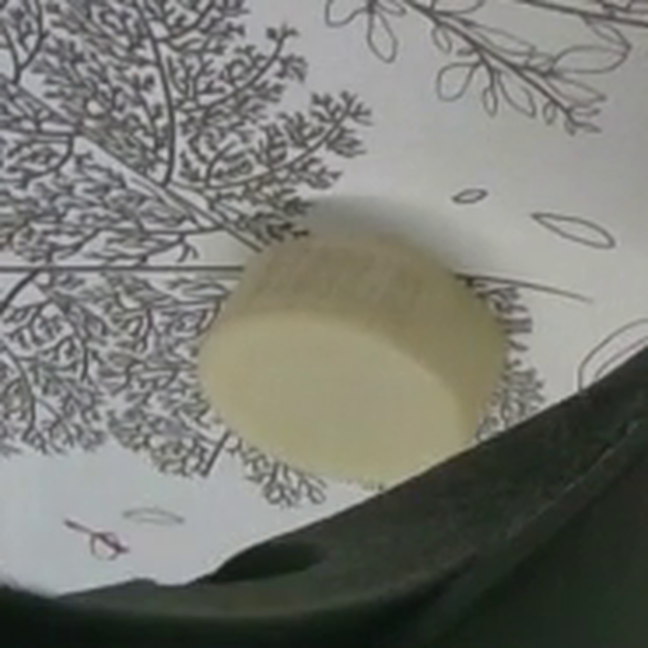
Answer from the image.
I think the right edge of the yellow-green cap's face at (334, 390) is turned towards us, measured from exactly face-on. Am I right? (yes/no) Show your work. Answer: Normal (right, down, forward): x=-0.37, y=0.67, z=-0.64
Result: yes
